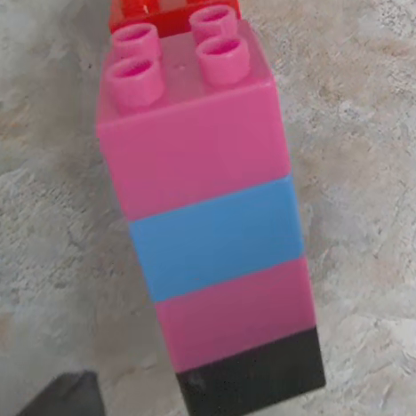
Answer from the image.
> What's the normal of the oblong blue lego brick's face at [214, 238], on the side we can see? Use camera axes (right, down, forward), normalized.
[0.11, 0.56, -0.82]
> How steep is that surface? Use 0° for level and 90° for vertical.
37 degrees.
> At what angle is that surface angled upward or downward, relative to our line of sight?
Downward by 37 degrees.
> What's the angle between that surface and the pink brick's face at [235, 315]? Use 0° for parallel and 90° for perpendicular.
1 degree.
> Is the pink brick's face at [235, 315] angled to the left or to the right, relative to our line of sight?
To the right.
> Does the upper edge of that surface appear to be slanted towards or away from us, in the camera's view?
Towards us.
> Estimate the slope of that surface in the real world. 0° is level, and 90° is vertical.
37 degrees.
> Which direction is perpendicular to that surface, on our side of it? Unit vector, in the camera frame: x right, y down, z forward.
[0.12, 0.57, -0.81]
